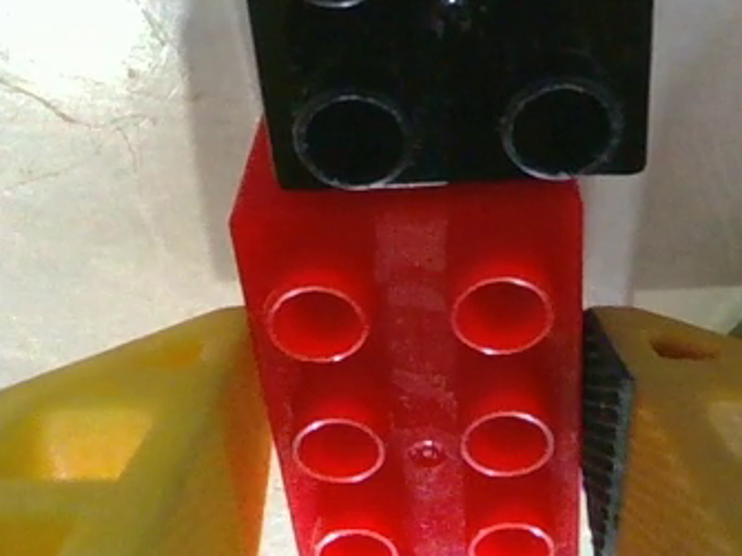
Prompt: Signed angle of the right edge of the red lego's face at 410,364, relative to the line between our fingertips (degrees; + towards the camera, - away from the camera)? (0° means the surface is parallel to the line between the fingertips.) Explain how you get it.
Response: Normal (right, down, forward): [-0.07, 0.64, -0.76]
Line between the fingertips: [1.00, 0.00, -0.06]
Result: 1

